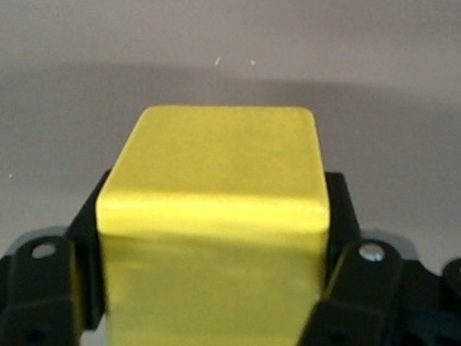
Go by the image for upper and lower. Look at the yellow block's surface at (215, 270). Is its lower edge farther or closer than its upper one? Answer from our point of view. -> farther
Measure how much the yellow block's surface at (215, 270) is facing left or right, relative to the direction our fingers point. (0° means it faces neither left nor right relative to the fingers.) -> 2° left
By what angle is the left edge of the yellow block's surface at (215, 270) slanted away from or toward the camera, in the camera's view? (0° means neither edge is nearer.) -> 7° away from the camera
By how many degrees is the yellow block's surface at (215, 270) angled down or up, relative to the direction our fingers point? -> 7° down
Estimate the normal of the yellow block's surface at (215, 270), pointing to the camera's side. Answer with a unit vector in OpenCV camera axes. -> x=-0.08, y=0.51, z=-0.86
